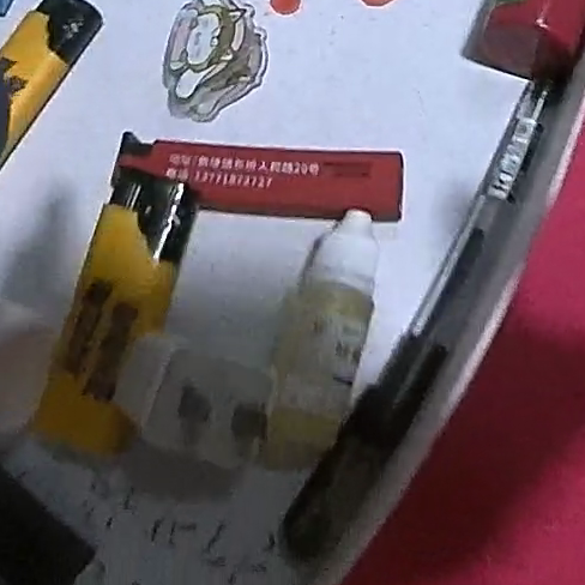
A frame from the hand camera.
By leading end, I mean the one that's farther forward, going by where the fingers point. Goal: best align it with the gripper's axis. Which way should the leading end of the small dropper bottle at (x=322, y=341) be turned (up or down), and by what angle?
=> turn it down by 24°
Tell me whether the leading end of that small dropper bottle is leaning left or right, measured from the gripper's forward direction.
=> right
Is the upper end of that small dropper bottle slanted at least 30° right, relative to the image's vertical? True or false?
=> false
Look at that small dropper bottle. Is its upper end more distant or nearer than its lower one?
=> more distant
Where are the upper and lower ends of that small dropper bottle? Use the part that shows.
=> (x=354, y=208) and (x=289, y=470)
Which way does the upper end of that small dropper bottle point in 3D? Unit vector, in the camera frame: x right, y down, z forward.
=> [0.23, -0.94, 0.25]
